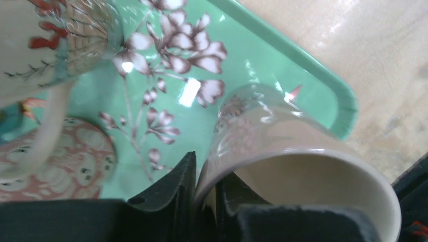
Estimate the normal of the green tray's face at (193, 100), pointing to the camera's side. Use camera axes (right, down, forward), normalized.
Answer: [-0.07, 0.38, -0.92]
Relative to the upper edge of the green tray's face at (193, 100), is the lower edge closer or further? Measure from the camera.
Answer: further
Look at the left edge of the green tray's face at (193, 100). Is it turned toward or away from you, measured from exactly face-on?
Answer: away from me
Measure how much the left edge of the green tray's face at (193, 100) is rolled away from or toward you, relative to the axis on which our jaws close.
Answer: 4° away from me
